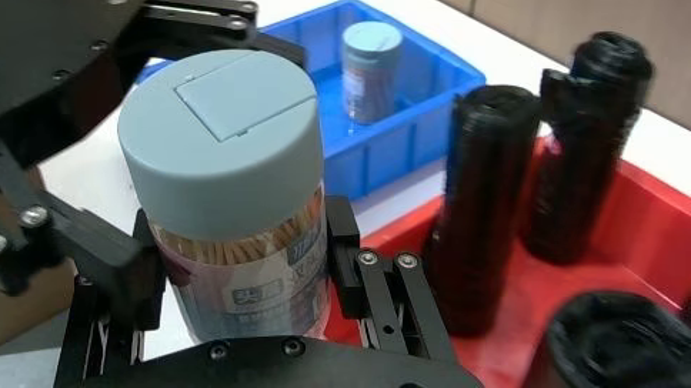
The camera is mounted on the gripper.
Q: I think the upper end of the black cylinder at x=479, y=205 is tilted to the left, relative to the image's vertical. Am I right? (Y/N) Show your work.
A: Ends: upper x=500, y=84; lower x=455, y=334
Result: N
